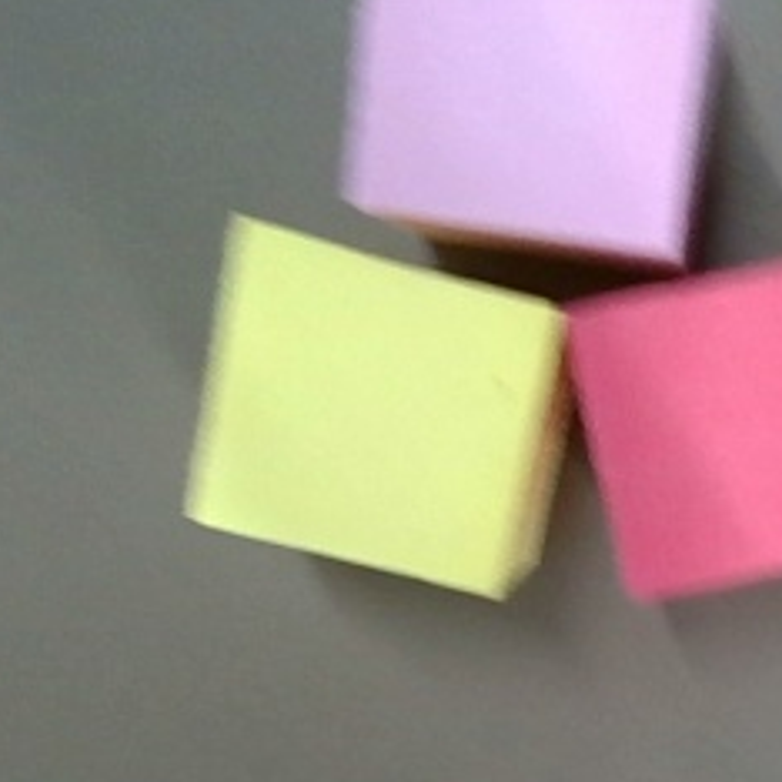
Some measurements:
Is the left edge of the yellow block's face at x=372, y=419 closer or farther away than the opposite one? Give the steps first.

Normal (right, down, forward): [-0.21, 0.01, -0.98]
Result: farther away

